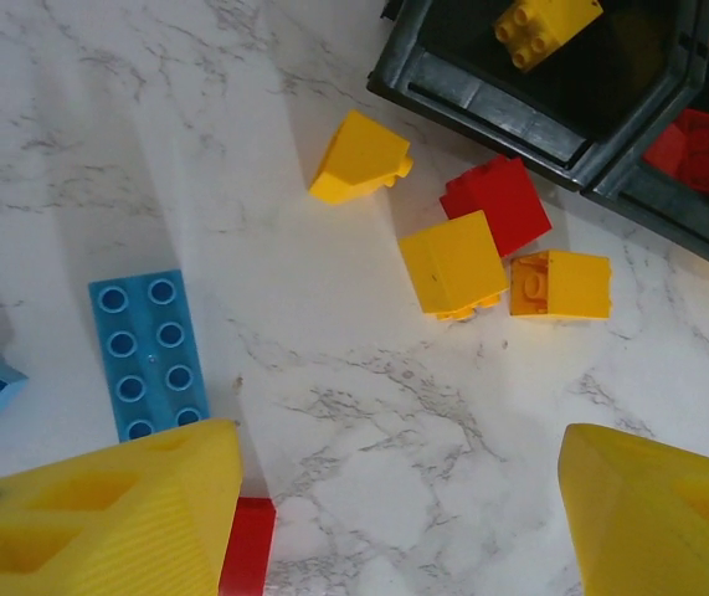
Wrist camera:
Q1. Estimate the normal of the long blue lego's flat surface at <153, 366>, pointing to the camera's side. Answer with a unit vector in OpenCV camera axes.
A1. (0.32, -0.07, -0.94)

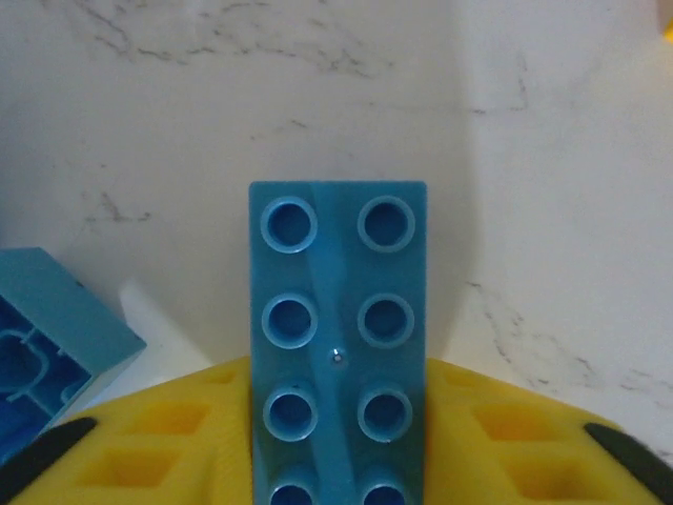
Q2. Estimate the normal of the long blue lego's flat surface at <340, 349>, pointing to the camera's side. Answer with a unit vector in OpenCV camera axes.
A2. (-0.02, 0.10, -0.99)

